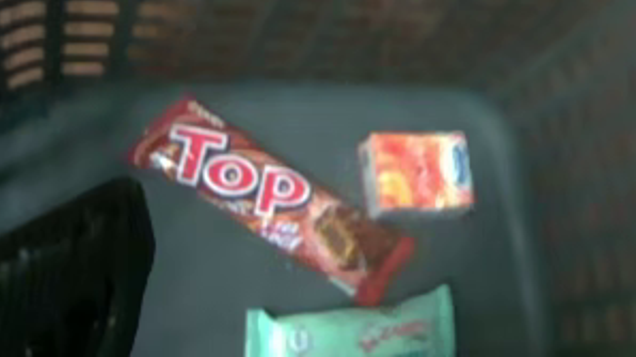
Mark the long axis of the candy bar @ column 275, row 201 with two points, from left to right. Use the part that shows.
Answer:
column 154, row 121 and column 395, row 280
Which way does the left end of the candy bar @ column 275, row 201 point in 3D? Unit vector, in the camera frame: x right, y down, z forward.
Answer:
[-0.82, -0.55, -0.15]
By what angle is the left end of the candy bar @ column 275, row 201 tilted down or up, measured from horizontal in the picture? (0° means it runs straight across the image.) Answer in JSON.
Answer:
{"direction": "up", "degrees": 33}
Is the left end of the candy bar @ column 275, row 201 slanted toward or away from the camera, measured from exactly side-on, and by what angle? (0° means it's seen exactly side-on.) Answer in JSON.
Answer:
{"direction": "toward", "degrees": 7}
